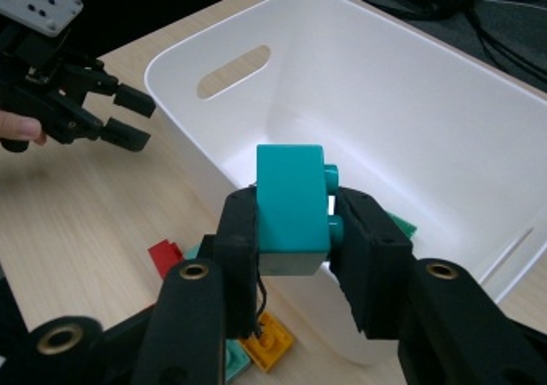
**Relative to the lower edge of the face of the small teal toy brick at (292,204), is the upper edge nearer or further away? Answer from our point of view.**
Further away

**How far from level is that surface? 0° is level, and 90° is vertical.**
11 degrees

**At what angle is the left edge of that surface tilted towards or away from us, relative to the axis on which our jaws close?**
Away by 1 degree

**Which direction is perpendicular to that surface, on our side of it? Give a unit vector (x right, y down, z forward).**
x=0.02, y=-0.39, z=-0.92

